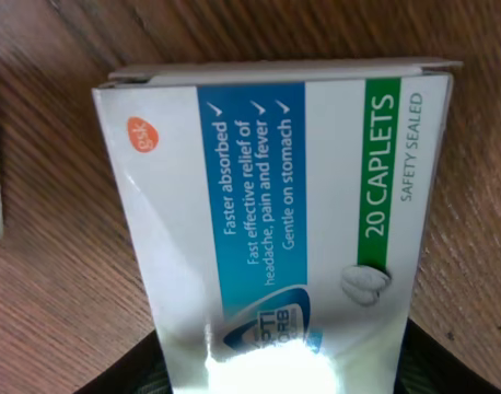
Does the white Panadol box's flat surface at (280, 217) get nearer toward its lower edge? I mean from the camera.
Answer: no
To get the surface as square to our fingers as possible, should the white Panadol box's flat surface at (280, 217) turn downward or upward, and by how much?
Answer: turn it down by 4°
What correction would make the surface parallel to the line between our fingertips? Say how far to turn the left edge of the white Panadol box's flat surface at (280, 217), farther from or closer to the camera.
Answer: turn it farther from the camera by 4°
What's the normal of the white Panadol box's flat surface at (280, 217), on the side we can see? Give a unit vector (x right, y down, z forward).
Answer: (-0.04, 0.37, -0.93)
